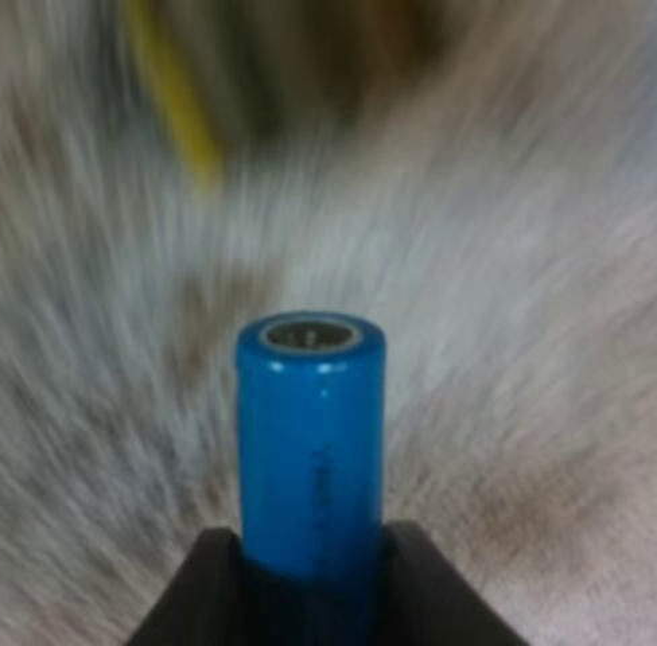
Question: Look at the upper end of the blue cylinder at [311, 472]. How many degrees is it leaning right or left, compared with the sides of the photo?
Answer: 0 degrees

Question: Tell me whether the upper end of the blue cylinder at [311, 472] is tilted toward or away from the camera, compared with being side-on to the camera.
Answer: toward the camera

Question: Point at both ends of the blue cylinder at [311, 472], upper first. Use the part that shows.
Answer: [312, 312] and [312, 644]

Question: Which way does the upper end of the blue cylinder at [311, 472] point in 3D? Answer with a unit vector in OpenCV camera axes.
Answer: [0.01, -0.97, -0.25]

